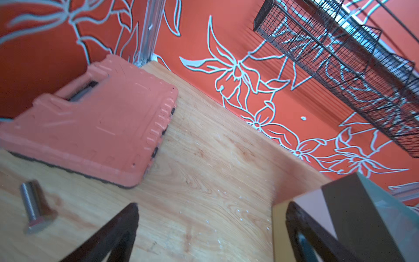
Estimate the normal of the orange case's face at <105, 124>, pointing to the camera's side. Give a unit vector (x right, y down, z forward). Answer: x=0.44, y=-0.59, z=-0.67
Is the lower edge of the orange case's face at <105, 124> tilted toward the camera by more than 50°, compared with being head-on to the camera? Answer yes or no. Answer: no
